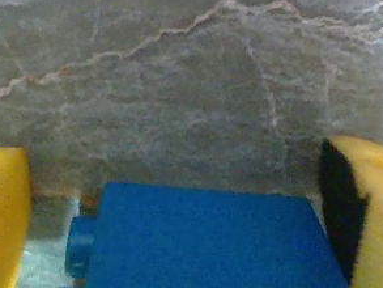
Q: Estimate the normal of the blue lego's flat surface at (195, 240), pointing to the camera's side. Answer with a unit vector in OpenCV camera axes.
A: (0.11, -0.83, -0.55)
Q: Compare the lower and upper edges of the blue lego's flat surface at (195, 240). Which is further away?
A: upper
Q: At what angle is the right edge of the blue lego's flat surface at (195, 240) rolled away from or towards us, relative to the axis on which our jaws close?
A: 7 deg away
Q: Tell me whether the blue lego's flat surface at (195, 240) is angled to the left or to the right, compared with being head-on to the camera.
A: right
